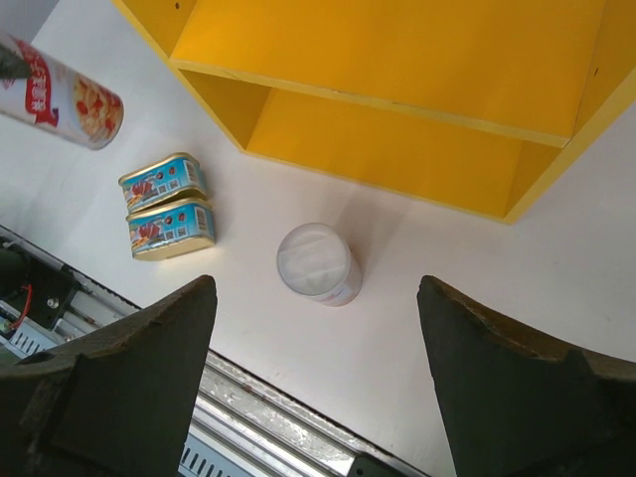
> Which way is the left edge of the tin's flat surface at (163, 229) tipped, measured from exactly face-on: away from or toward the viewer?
Away.
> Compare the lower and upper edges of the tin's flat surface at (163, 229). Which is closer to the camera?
Lower.
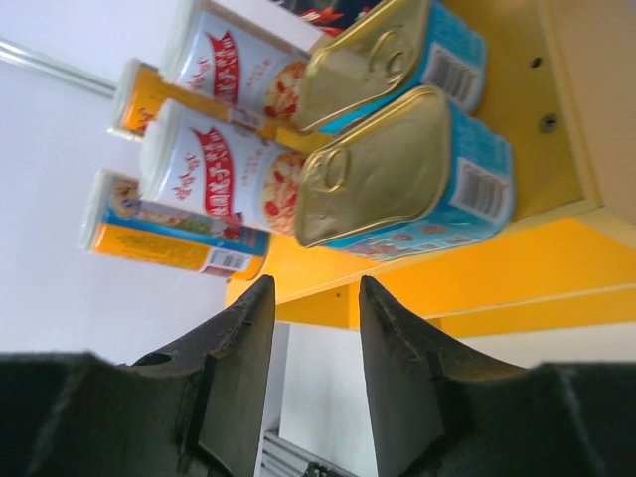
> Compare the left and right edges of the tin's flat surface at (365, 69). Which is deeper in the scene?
Left.
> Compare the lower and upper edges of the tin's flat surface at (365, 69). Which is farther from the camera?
Upper.
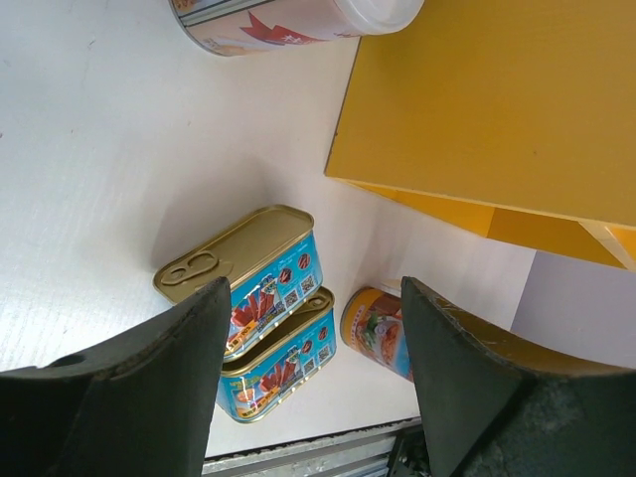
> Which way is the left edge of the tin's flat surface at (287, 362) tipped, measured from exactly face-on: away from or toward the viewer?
Toward.
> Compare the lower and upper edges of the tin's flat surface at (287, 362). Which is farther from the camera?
Lower.
